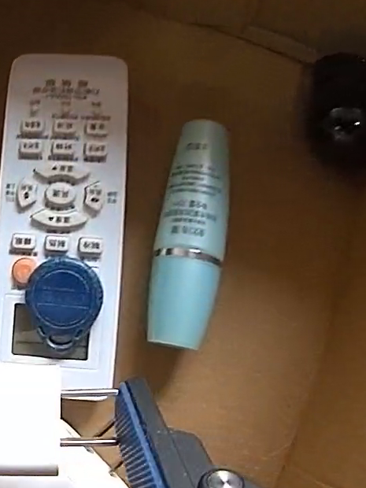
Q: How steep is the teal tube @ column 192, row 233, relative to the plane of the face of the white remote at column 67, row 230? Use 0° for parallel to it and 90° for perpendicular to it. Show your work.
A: Ends: upper column 206, row 119; lower column 173, row 346
Axis, lower to upper (right, down, forward): x=0.15, y=-0.95, z=0.26
Other normal: x=0.18, y=-0.13, z=-0.98
Result: 6 deg
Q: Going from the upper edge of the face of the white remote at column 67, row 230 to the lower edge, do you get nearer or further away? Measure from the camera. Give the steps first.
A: Normal (right, down, forward): x=0.18, y=-0.13, z=-0.98
Result: nearer
